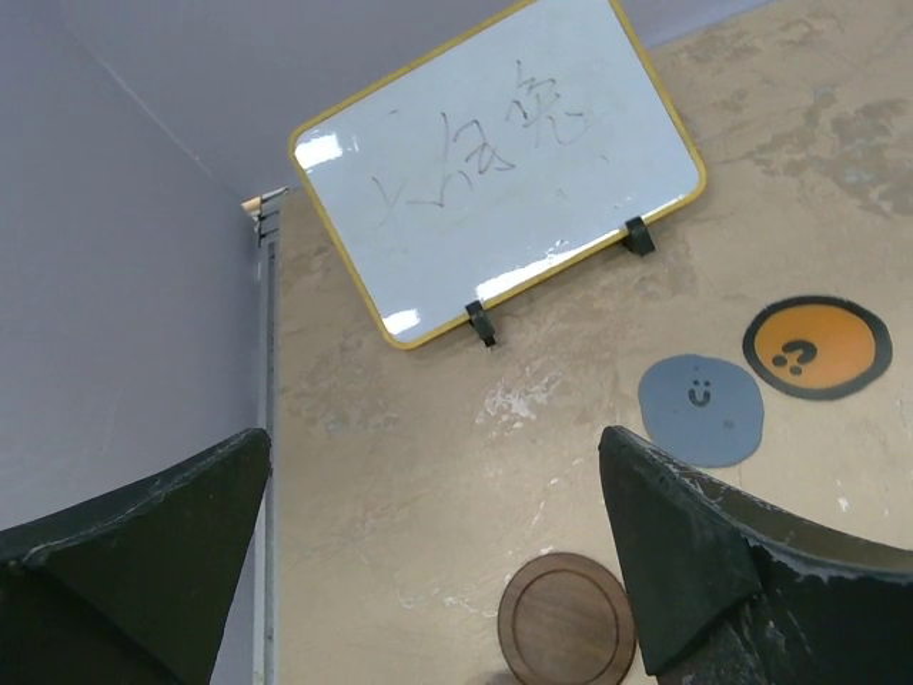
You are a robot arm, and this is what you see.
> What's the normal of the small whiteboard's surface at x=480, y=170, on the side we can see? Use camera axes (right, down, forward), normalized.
x=-0.09, y=0.01, z=-1.00
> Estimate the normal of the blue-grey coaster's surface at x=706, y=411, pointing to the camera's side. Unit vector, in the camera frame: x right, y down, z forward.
x=-0.32, y=-0.46, z=-0.83
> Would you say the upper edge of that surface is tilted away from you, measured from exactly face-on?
yes
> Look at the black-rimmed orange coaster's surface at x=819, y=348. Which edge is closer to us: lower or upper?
the lower edge
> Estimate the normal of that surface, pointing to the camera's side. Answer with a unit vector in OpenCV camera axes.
x=-0.33, y=-0.46, z=-0.83
